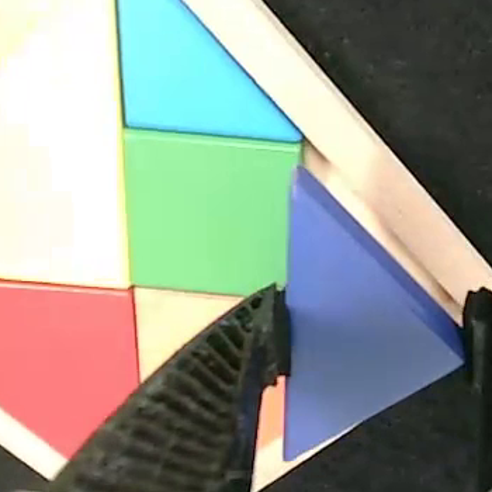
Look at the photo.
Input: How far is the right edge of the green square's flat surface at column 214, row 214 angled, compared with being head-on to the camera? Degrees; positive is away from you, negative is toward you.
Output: -14
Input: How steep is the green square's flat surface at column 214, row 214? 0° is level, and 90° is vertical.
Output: 2°.
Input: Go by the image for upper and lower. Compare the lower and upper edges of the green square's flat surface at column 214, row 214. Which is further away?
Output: Lower.
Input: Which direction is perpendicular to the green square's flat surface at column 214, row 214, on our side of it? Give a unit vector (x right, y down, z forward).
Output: [-0.18, 0.42, -0.89]
